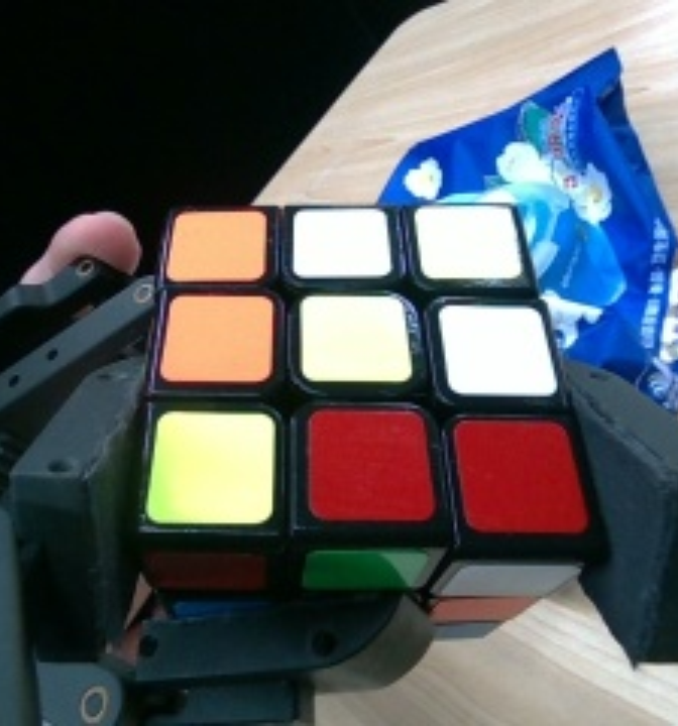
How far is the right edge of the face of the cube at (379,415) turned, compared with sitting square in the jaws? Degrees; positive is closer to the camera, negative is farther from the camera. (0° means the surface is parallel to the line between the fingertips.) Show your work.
Normal (right, down, forward): [0.08, -0.57, -0.82]
Line between the fingertips: [1.00, 0.01, 0.08]
Result: -1
